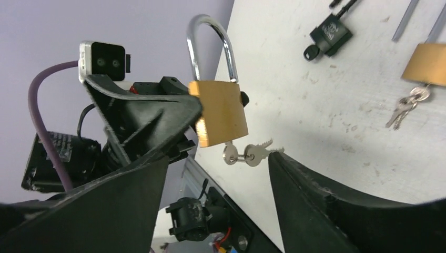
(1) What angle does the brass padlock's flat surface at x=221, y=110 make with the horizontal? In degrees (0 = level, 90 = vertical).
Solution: 74°
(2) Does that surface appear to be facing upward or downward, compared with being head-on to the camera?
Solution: up
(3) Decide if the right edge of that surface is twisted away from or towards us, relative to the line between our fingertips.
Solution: away
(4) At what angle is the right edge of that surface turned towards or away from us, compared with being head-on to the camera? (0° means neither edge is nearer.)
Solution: 50° away
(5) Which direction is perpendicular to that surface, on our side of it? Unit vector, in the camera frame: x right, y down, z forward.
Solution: [0.76, -0.13, -0.64]
